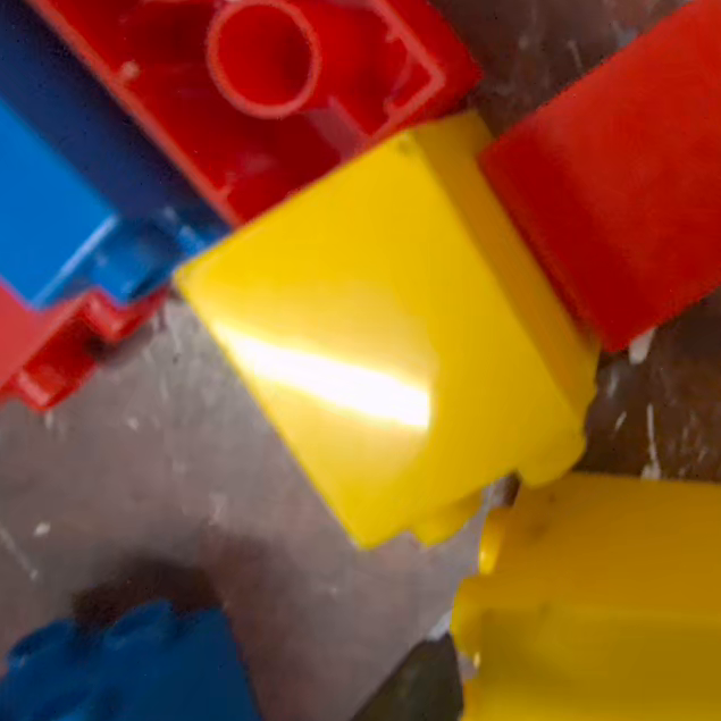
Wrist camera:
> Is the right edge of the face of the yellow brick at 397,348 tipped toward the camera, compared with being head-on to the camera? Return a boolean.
True
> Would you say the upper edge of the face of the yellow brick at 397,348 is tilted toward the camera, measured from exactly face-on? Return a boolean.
True
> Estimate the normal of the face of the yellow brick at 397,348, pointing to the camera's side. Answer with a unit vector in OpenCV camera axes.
(-0.35, 0.37, -0.86)
